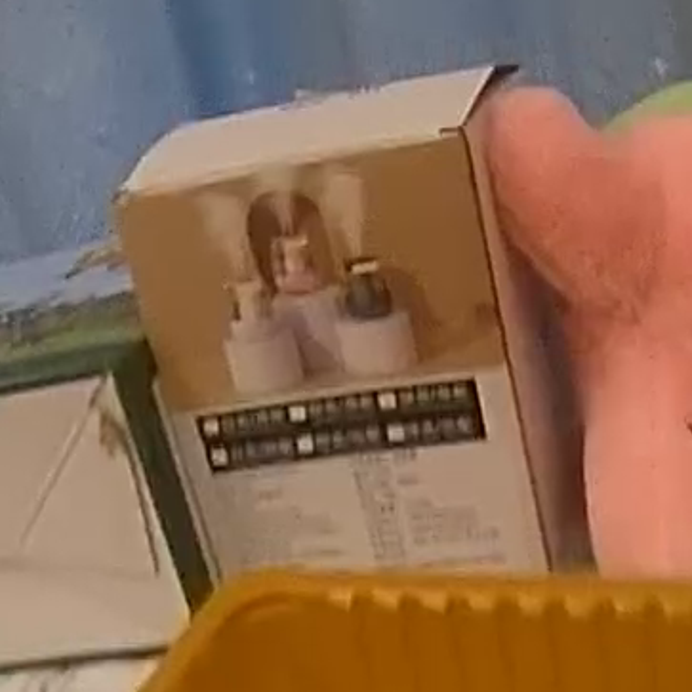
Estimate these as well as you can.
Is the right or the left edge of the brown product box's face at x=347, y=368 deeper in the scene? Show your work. Normal (right, down, forward): [-0.25, 0.35, -0.90]
Result: The left edge.
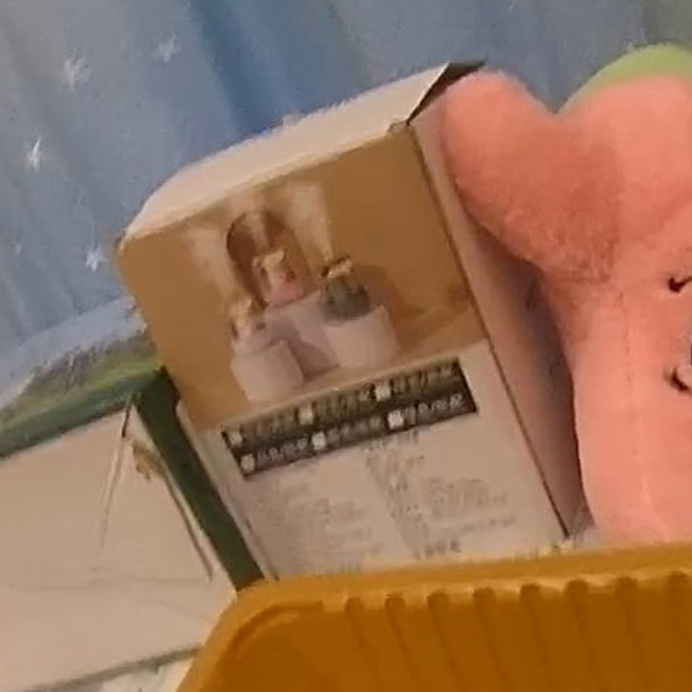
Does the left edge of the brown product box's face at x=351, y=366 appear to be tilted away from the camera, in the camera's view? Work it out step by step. Normal (right, down, forward): [-0.30, 0.41, -0.86]
Result: Yes.
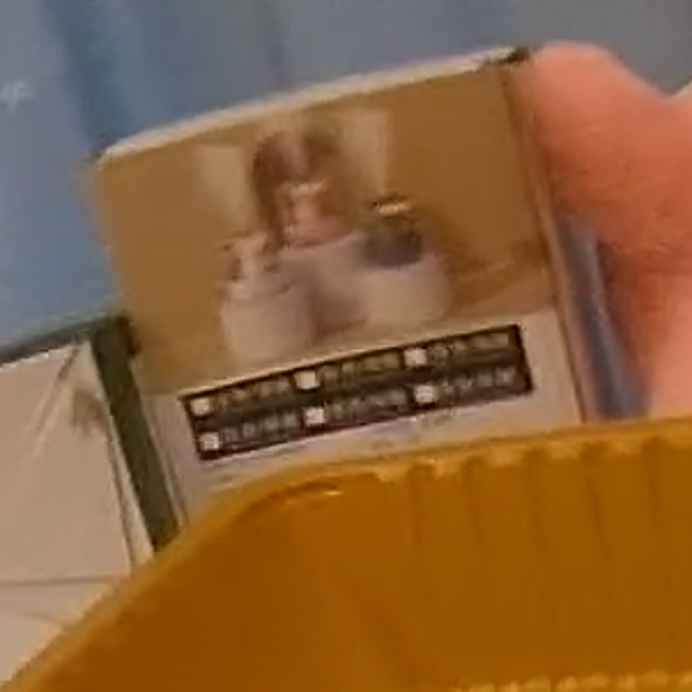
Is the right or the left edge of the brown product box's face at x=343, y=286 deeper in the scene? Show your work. Normal (right, down, forward): [-0.18, 0.13, -0.97]
Result: The left edge.
